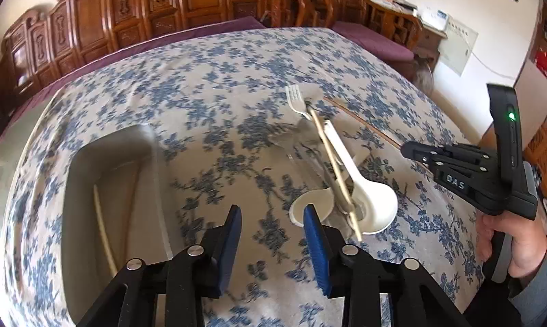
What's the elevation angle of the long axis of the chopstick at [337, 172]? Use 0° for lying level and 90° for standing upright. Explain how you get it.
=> Ends: upper [309, 104]; lower [361, 241]
Axis, lower to upper (right, down, forward): x=-0.15, y=-0.79, z=0.60
Up: x=0.05, y=-0.61, z=-0.79
Result: 0°
